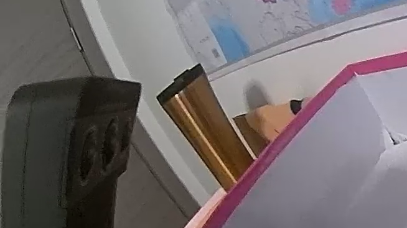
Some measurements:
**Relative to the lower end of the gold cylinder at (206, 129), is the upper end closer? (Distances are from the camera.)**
yes

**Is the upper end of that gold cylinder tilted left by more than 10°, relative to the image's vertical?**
yes

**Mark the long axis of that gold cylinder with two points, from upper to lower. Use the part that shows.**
(176, 77) and (240, 180)

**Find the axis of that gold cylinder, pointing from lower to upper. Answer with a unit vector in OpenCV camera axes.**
[-0.56, -0.81, -0.19]

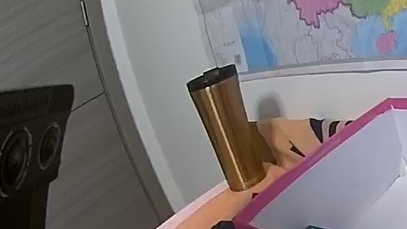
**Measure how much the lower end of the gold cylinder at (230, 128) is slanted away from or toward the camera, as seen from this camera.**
away by 15°

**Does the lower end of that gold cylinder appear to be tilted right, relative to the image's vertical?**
yes

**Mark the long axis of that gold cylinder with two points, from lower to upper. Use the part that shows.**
(251, 187) and (212, 69)

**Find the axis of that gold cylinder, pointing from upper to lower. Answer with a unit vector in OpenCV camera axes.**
[0.35, 0.92, 0.20]

